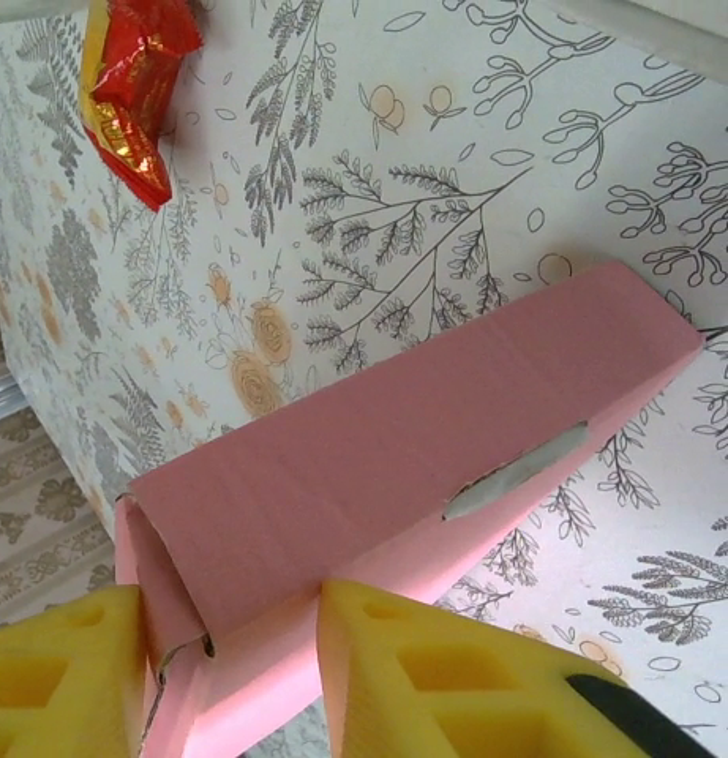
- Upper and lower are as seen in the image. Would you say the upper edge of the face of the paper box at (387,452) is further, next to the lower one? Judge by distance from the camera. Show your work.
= Normal (right, down, forward): (0.33, -0.57, -0.75)
Result: Yes.
